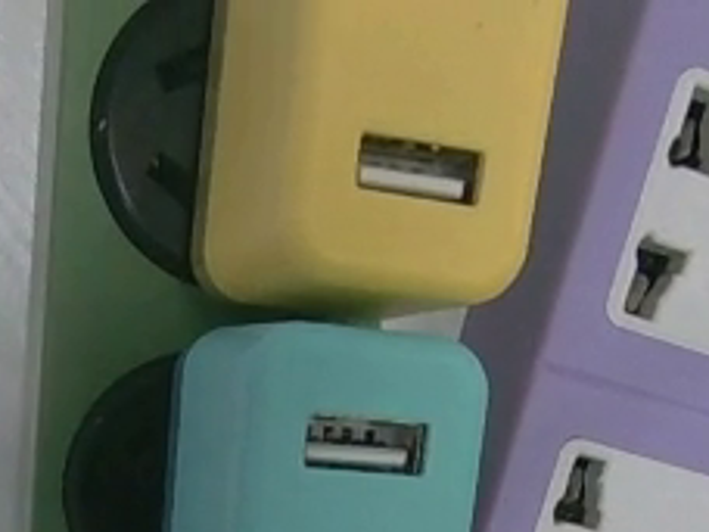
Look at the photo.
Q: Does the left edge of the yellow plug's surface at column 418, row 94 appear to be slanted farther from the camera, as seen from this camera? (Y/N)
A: N
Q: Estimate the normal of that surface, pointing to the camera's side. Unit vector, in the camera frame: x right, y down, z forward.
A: [0.30, -0.03, -0.95]
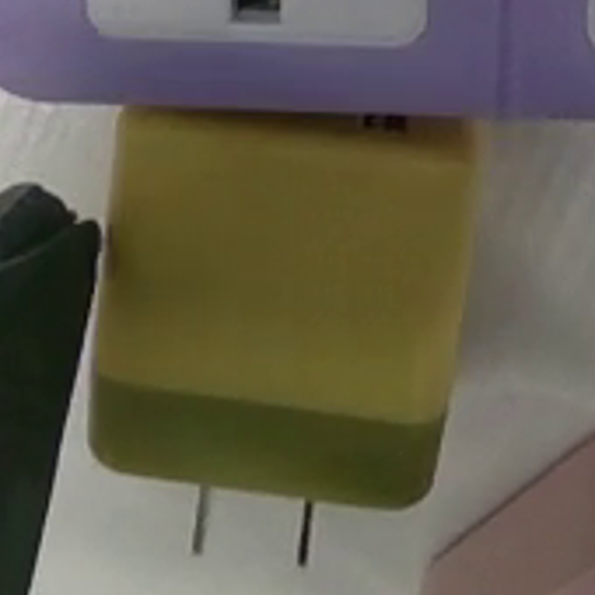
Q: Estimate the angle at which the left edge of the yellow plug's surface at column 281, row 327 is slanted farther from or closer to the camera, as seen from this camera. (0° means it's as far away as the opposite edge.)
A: 7° farther from the camera
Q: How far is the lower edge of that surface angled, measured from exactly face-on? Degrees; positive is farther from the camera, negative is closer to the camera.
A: 29
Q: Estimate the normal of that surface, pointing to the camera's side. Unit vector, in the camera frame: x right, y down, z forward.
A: [-0.09, 0.46, -0.88]
